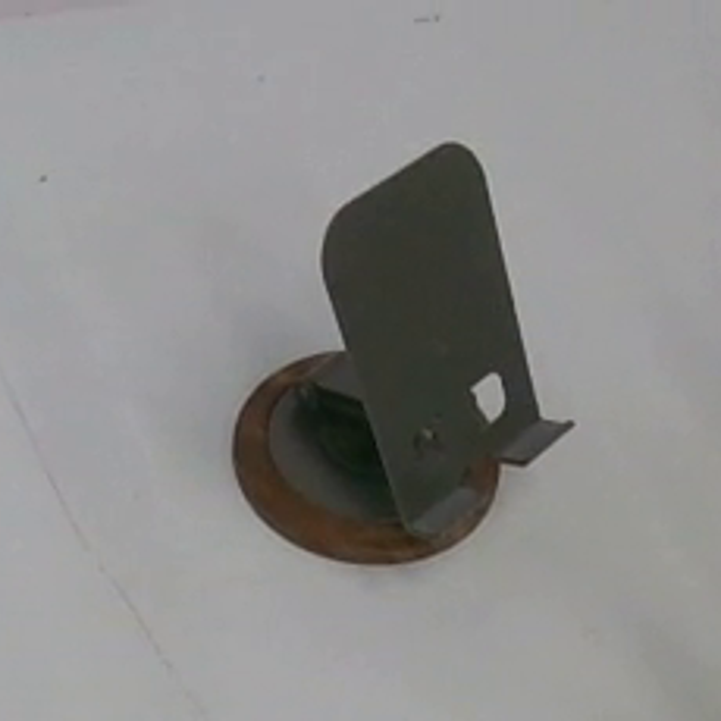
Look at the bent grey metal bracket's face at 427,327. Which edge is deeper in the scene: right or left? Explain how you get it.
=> Normal (right, down, forward): x=0.66, y=0.10, z=-0.74
Result: Right.
